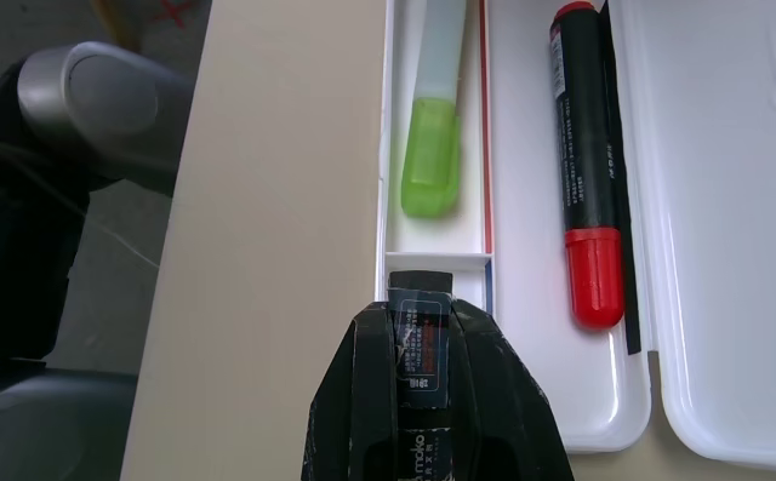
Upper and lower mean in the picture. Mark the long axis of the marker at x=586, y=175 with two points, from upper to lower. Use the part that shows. x=572, y=3 and x=598, y=329
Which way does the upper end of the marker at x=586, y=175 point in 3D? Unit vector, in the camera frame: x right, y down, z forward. (0.03, -0.94, 0.33)
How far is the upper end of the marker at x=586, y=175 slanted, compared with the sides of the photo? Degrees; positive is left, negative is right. 4
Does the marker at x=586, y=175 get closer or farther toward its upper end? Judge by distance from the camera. Farther
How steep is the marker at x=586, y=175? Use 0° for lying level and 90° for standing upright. 1 degree
